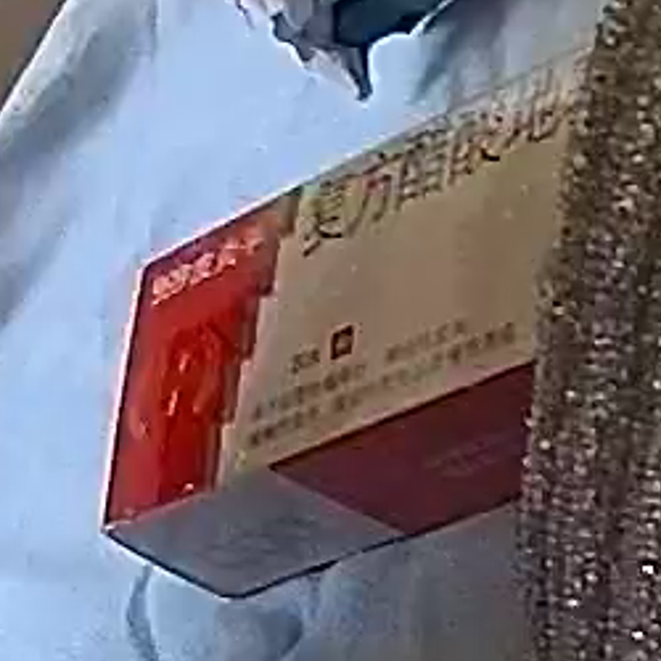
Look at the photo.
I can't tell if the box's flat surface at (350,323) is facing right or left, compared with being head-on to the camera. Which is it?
Left.
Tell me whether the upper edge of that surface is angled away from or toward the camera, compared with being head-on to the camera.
Away.
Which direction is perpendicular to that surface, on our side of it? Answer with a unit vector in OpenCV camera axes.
(-0.72, -0.39, -0.58)
